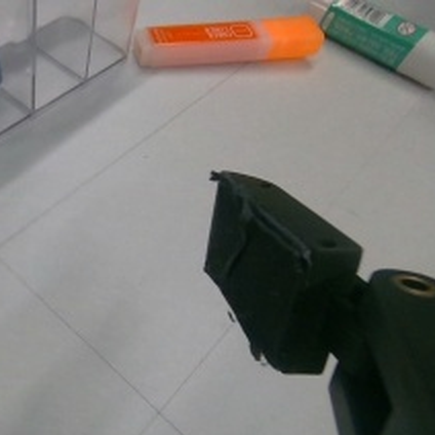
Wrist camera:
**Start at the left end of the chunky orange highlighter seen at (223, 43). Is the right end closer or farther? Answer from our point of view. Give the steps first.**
Ends: right (322, 36); left (134, 49)
Axis, left to right (right, down, forward): x=0.90, y=-0.10, z=0.43
Result: farther

